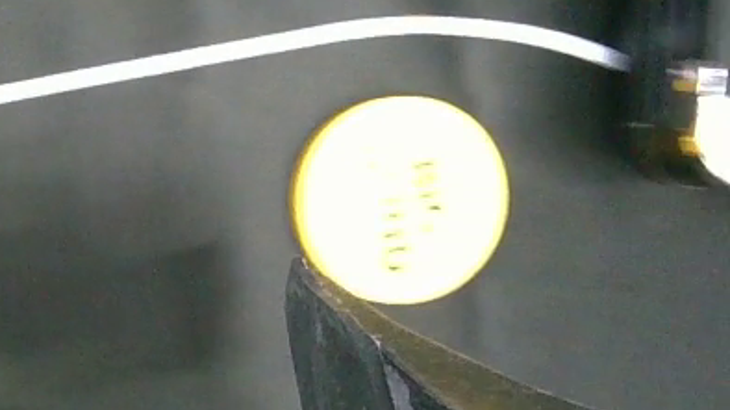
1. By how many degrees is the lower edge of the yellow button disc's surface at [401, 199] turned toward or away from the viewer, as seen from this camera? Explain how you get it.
Normal (right, down, forward): (0.36, 0.07, -0.93)
Result: 4 deg away
